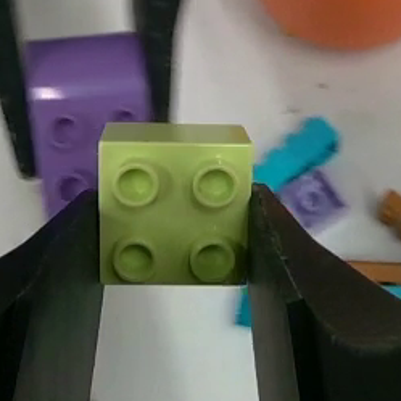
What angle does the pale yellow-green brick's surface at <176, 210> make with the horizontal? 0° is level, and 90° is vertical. 30°.
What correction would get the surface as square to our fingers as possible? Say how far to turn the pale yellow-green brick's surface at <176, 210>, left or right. Turn it left by 3°.
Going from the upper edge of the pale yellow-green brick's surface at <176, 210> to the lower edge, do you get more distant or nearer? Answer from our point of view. More distant.
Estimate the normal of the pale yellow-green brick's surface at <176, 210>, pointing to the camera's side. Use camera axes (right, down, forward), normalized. (0.03, 0.21, -0.98)
